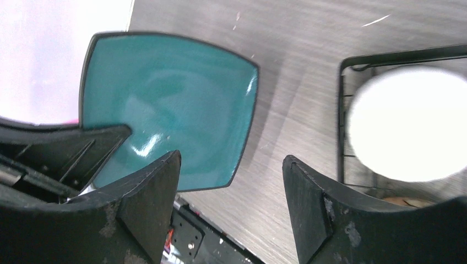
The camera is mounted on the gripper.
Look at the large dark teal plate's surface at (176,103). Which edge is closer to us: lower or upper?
upper
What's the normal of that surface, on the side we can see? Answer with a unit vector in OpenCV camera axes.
[0.28, 0.43, -0.86]
